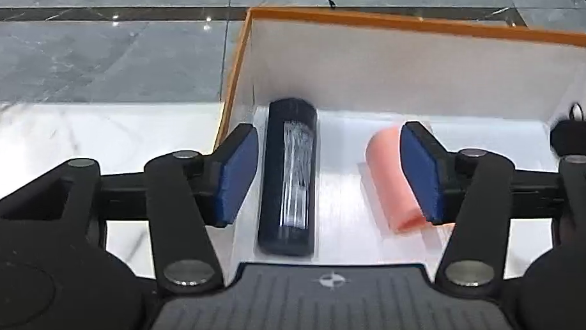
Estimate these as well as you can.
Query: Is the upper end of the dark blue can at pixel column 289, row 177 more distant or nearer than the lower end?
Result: More distant
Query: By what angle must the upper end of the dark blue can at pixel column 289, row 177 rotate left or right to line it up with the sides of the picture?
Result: Turn it left by 4°
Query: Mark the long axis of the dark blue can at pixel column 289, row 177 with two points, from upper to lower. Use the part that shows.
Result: column 295, row 98 and column 283, row 256
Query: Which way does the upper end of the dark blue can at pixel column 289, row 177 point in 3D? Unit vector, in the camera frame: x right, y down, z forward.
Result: x=0.07, y=-0.84, z=0.54
